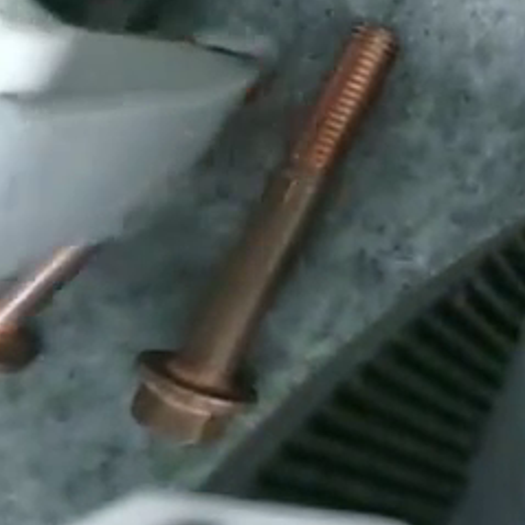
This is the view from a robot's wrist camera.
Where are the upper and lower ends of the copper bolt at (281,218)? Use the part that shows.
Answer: (381,27) and (167,437)
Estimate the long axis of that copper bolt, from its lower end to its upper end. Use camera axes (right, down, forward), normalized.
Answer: [0.41, -0.89, -0.19]
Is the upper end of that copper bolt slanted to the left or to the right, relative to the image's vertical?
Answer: right
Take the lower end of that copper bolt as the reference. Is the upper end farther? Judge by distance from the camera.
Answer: no
